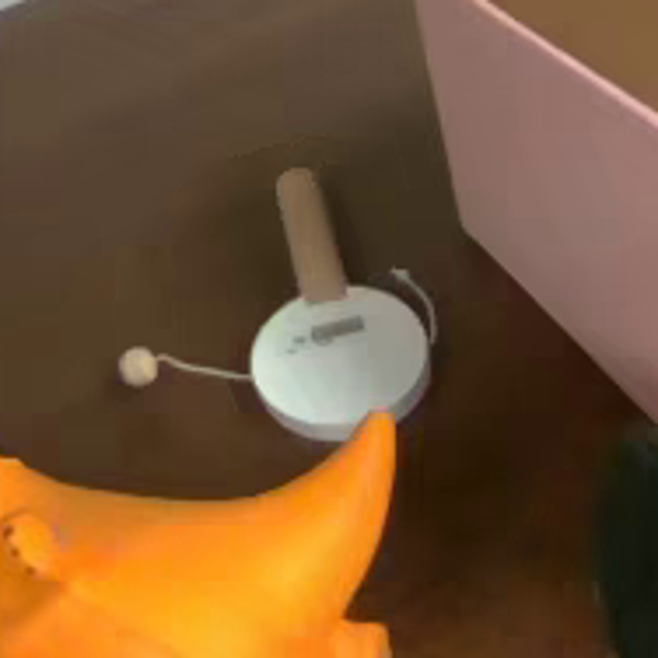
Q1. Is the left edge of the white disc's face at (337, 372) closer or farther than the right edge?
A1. Farther

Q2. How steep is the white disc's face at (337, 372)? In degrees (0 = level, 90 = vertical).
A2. 4 degrees

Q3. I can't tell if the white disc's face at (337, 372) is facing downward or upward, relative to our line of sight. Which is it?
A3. Upward

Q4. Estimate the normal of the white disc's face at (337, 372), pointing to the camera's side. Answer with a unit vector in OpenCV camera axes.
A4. x=-0.25, y=-0.66, z=-0.71

